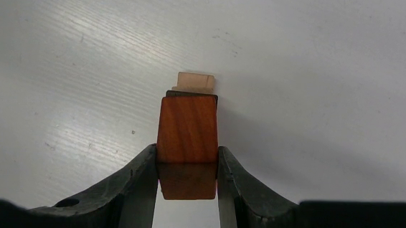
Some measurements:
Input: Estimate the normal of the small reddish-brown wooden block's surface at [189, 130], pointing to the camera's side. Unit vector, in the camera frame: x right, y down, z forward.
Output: x=0.02, y=-0.58, z=-0.82
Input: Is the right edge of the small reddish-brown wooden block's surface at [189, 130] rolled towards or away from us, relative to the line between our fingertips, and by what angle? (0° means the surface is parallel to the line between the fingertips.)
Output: 1° away
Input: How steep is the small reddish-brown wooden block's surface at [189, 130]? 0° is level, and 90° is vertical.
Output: 39°
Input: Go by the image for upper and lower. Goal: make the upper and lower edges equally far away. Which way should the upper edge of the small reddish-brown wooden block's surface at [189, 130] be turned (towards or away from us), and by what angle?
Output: turn it 32° towards us
